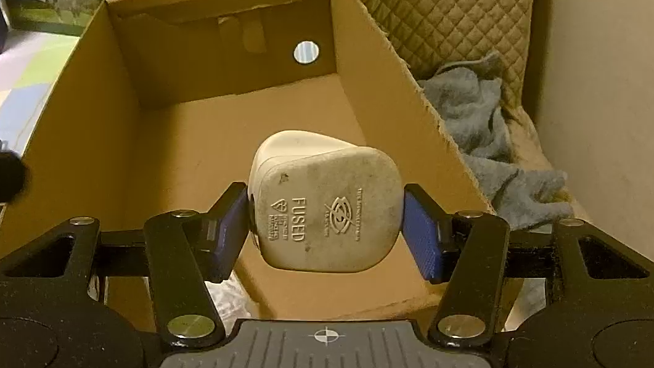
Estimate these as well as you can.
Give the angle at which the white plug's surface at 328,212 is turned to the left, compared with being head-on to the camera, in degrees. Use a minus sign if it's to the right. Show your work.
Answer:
Normal (right, down, forward): x=0.06, y=-0.01, z=-1.00
Result: -3
